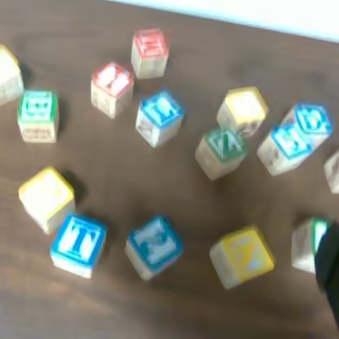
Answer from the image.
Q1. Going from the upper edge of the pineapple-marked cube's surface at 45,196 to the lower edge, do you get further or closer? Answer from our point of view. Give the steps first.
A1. Normal (right, down, forward): x=0.21, y=-0.44, z=-0.87
Result: Closer.

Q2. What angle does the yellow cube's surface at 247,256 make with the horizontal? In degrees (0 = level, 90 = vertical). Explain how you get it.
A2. Normal (right, down, forward): x=0.18, y=-0.46, z=-0.87
Up: x=0.19, y=-0.47, z=-0.86
Result: 1°.

